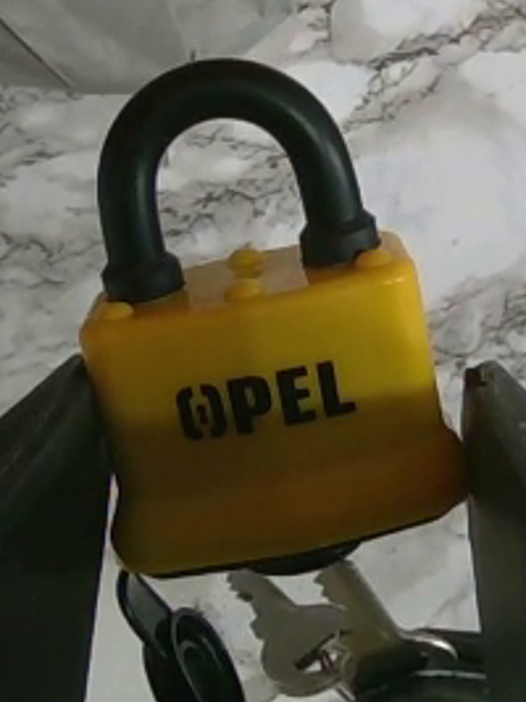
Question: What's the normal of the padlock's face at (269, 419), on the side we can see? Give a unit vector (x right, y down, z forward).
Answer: (0.00, 0.28, -0.96)

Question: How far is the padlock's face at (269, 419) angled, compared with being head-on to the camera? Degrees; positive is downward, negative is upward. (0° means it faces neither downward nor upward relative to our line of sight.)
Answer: 20

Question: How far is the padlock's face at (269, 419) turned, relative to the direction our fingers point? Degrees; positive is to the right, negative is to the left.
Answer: 6

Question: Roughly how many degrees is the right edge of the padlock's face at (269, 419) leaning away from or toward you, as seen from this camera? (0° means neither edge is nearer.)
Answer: 1 degree away

